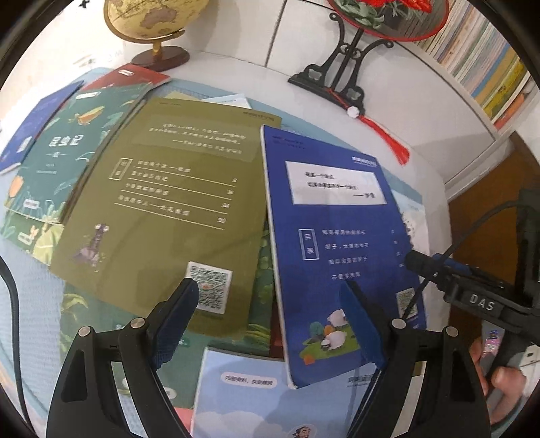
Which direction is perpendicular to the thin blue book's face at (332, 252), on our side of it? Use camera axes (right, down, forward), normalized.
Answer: x=0.28, y=-0.45, z=-0.85
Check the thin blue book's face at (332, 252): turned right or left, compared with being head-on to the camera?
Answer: Right.
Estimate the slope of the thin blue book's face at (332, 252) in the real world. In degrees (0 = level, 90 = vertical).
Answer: 1°.
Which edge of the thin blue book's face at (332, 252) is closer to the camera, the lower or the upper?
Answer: Lower.
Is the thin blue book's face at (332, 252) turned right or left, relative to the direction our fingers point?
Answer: Right.
